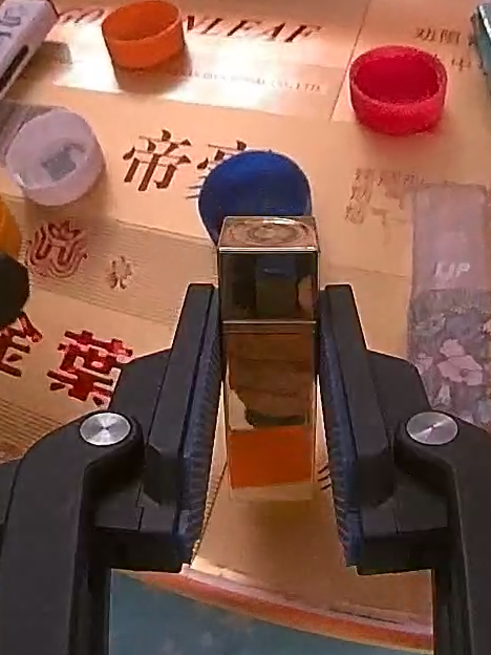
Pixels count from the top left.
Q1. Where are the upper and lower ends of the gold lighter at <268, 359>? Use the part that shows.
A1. <268, 216> and <268, 500>

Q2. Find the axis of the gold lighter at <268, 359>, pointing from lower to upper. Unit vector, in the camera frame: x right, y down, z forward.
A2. (-0.01, -0.86, -0.51)

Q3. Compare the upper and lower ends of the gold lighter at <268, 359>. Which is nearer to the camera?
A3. The upper end

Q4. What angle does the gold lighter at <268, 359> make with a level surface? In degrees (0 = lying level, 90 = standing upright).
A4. 54°

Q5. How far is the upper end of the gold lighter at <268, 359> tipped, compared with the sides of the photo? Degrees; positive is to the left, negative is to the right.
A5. 0

